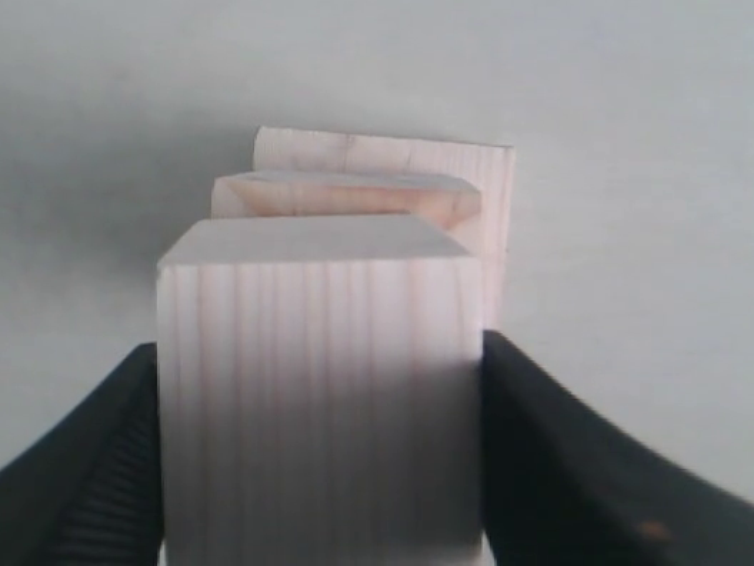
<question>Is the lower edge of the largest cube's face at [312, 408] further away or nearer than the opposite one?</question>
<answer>further away</answer>
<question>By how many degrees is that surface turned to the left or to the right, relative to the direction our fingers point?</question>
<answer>2 degrees right</answer>
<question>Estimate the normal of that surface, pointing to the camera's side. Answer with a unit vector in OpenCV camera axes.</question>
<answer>x=0.15, y=0.08, z=-0.98</answer>
